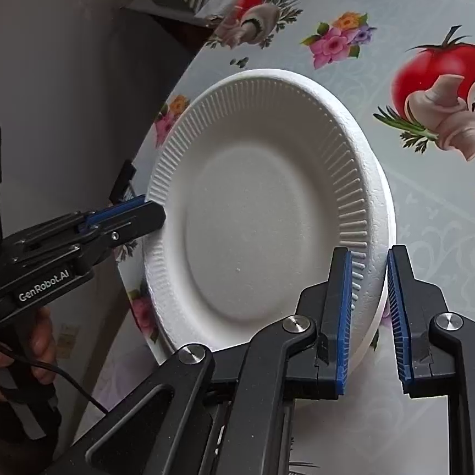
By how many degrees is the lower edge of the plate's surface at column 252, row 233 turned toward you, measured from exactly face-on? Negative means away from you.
4
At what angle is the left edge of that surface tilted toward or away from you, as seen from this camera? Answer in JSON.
{"direction": "away", "degrees": 43}
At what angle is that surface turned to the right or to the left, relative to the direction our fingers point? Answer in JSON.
{"direction": "left", "degrees": 27}
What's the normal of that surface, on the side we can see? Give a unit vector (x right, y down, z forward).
x=-0.71, y=-0.04, z=-0.70
